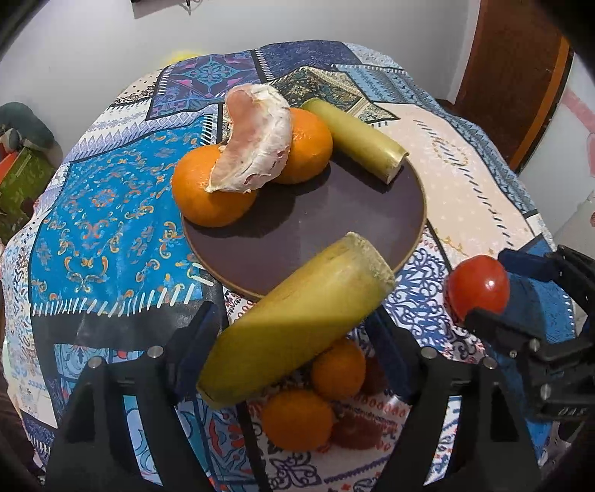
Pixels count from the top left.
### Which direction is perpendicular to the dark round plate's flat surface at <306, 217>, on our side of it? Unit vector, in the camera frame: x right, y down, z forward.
(-0.02, -0.50, -0.87)

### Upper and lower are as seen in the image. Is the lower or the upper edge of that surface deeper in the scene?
upper

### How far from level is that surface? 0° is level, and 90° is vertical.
2°

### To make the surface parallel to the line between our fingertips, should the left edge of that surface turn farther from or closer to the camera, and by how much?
turn it 3° closer to the camera

